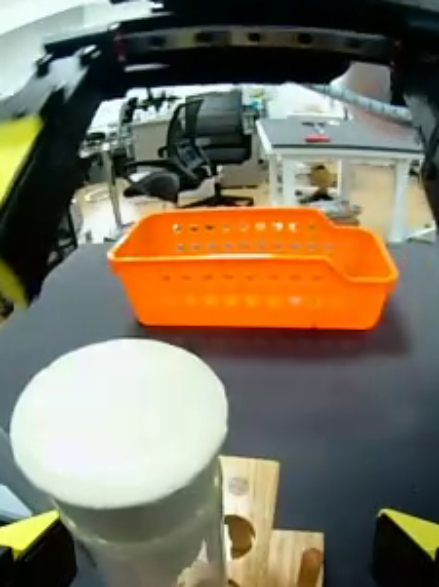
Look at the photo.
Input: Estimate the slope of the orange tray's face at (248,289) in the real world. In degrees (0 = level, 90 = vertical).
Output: 80 deg.
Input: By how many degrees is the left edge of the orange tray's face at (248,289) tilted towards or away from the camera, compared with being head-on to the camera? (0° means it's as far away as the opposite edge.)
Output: Away by 6 deg.
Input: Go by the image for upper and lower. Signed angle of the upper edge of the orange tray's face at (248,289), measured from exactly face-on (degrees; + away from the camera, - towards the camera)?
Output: -38
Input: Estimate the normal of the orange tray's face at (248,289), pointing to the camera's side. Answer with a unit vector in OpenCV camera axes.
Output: (-0.13, 0.63, -0.77)
